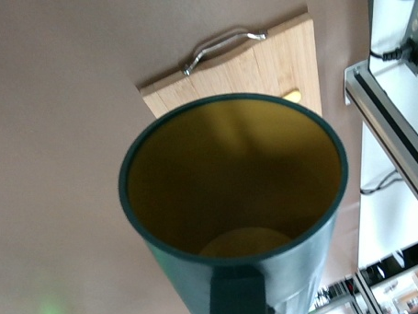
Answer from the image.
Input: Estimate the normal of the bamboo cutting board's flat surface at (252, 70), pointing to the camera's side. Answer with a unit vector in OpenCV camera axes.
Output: x=0.28, y=0.72, z=-0.64
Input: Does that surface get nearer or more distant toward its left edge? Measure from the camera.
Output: Nearer
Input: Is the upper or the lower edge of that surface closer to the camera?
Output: Upper
